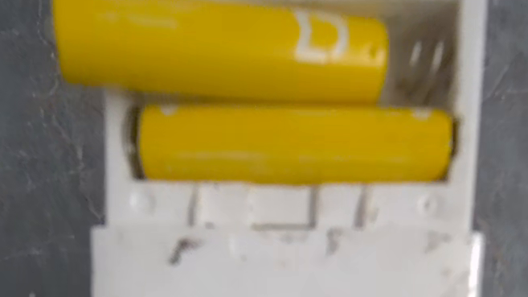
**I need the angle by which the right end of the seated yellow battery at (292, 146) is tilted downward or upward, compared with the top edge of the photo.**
1° down

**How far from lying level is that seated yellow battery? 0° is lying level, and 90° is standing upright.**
8°

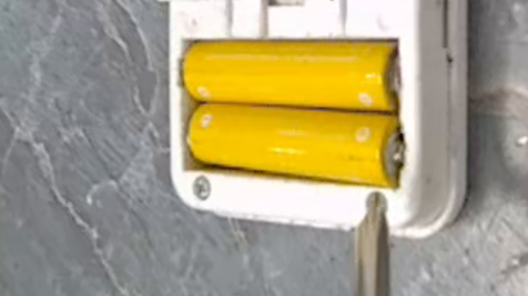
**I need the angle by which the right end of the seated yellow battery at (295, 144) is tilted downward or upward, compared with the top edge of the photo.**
7° down

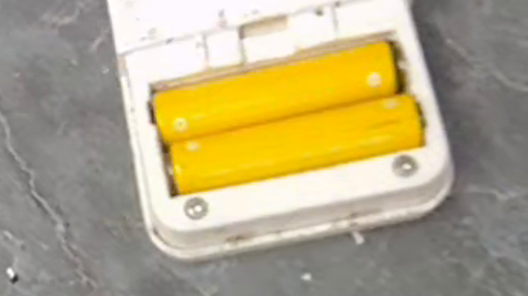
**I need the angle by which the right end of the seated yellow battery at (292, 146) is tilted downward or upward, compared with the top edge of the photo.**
12° up

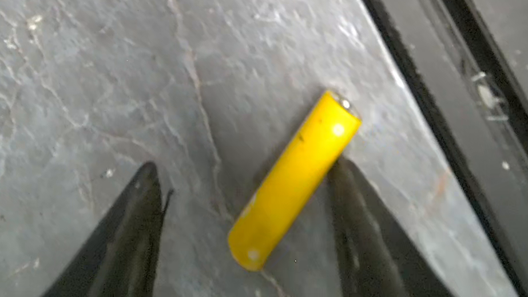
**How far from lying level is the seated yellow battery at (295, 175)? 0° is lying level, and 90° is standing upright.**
2°

